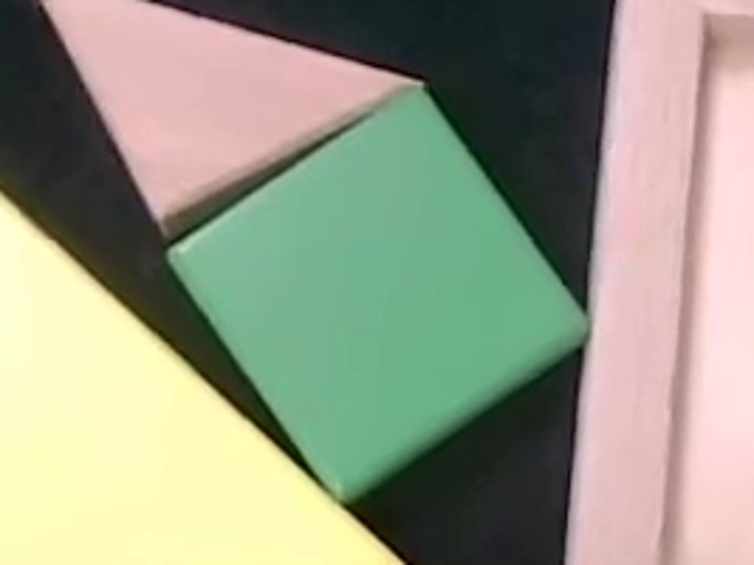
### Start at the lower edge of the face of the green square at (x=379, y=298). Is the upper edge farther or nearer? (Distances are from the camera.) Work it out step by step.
Normal (right, down, forward): [-0.07, -0.31, -0.95]
Result: farther

